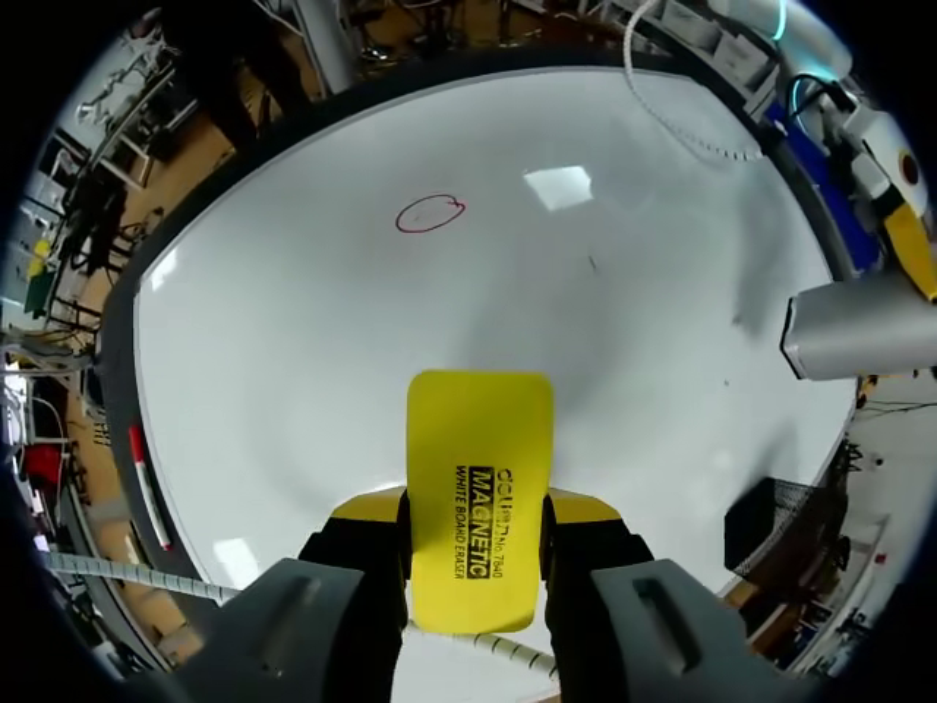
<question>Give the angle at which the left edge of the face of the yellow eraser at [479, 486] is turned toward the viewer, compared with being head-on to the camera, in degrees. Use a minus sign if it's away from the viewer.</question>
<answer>4</answer>
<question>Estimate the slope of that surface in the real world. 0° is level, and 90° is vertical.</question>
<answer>9°</answer>
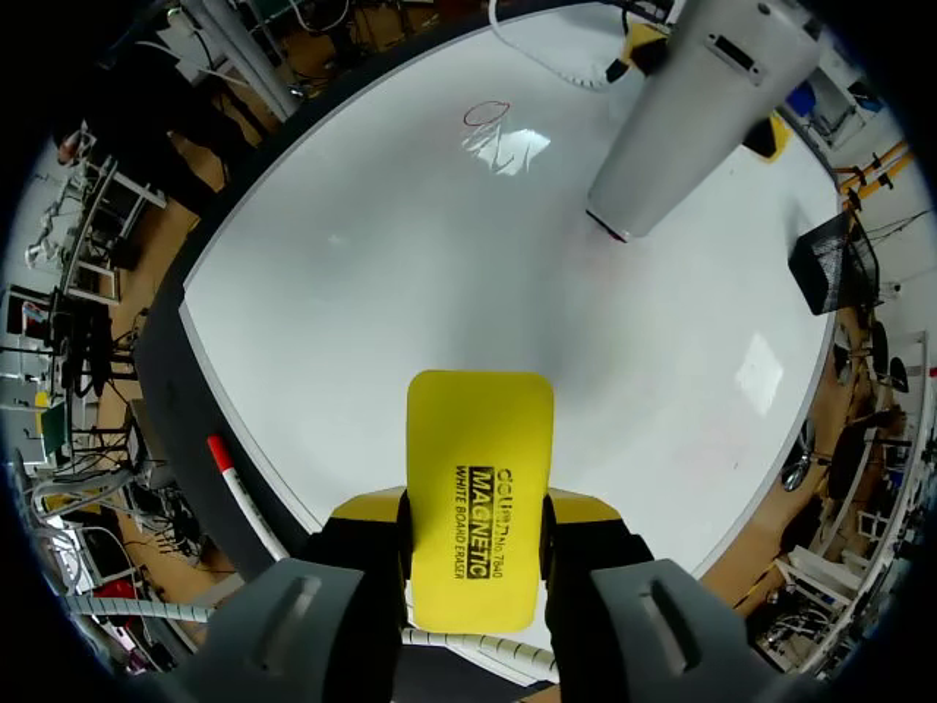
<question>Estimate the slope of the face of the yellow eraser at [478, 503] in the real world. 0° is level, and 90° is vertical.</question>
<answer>7°</answer>
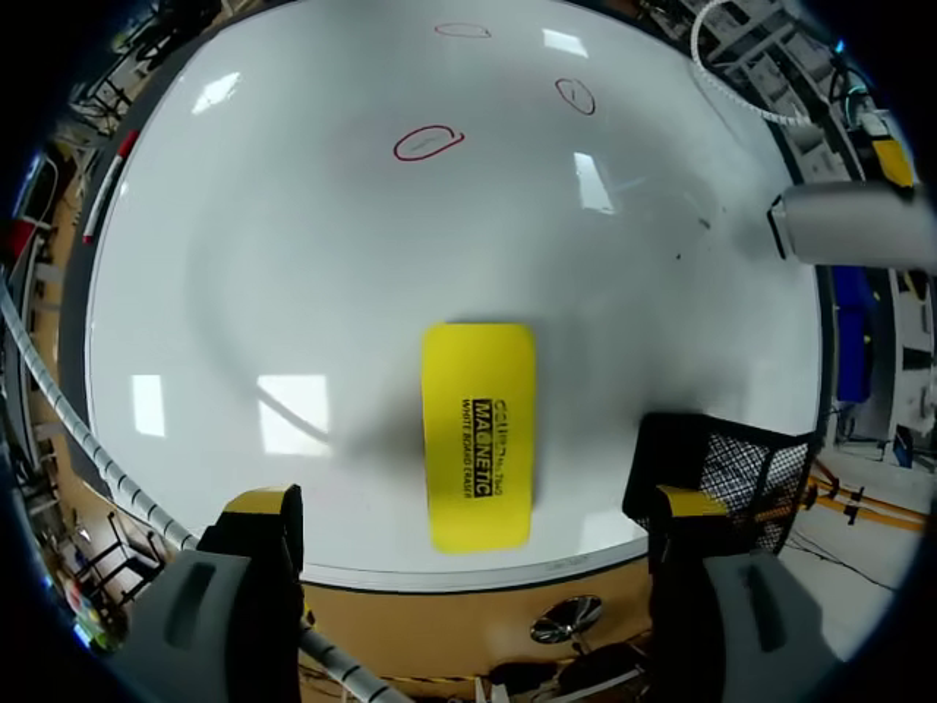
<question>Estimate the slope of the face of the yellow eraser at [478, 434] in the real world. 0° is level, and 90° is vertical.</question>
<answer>2°</answer>
